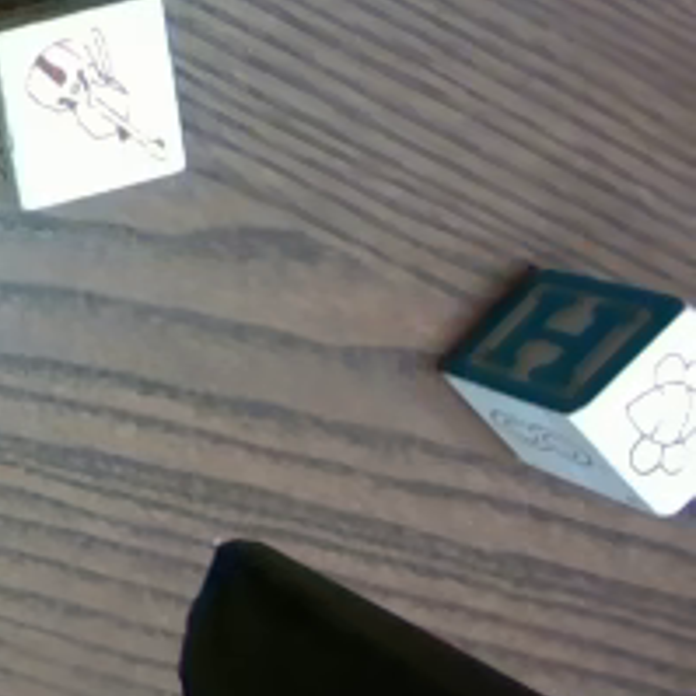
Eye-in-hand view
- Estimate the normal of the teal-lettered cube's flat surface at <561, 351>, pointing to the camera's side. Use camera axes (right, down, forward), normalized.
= (-0.42, -0.63, -0.65)
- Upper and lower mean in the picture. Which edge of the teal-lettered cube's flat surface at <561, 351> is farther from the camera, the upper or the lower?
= the upper edge
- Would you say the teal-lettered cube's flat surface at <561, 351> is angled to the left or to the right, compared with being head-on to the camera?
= to the left
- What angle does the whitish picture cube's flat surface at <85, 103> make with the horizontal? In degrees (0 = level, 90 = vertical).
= 1 deg
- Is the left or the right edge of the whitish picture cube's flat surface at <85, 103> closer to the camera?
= the left edge
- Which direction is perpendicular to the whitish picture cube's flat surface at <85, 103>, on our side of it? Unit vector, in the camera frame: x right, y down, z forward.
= (0.61, 0.24, -0.75)
